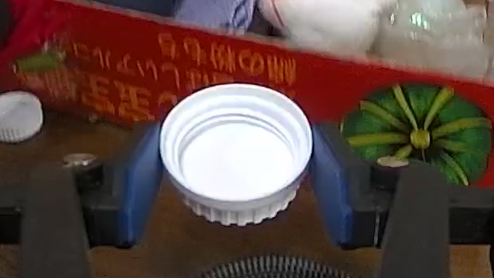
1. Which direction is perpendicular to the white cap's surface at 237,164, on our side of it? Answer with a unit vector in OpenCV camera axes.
[0.00, -0.67, -0.74]
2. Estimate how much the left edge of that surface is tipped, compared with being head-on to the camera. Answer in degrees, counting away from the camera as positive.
0
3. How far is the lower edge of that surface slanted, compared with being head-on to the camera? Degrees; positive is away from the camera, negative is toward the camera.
-40
